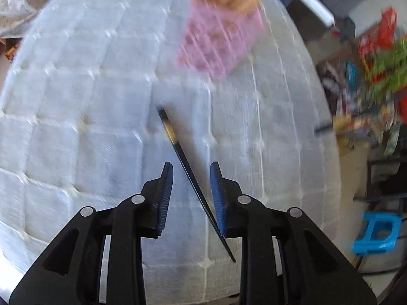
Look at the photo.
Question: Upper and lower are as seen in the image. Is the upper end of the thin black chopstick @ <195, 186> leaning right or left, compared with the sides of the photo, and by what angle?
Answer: 26° left

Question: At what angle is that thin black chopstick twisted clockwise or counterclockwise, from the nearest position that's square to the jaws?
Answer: 28° counterclockwise

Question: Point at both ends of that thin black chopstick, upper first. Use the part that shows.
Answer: <159, 106> and <234, 262>

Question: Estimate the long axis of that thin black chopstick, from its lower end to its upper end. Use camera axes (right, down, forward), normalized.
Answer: [-0.42, -0.91, 0.01]

